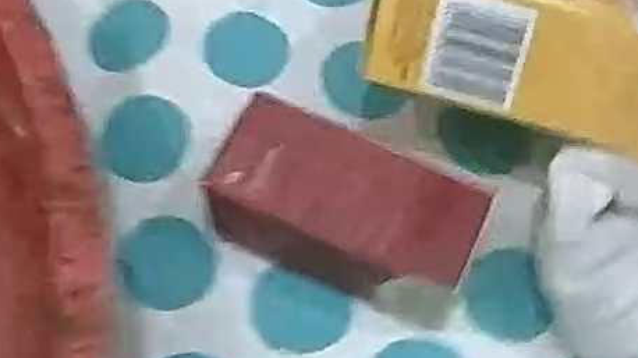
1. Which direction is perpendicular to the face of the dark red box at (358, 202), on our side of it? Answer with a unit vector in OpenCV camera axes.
(0.03, -0.42, -0.91)
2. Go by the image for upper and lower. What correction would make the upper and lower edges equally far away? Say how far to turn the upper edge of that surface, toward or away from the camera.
turn it toward the camera by 23°
